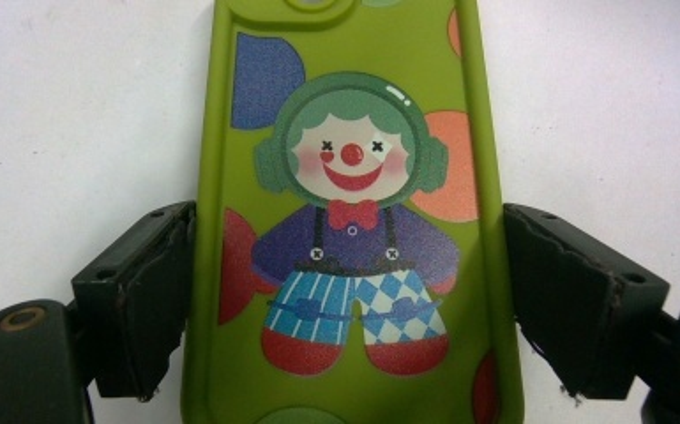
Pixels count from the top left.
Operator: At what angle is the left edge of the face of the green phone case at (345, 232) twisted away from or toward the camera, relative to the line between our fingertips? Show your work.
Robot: Normal (right, down, forward): x=0.06, y=-0.23, z=-0.97
Line between the fingertips: x=1.00, y=0.00, z=0.08
Result: Away from the camera by 1°.
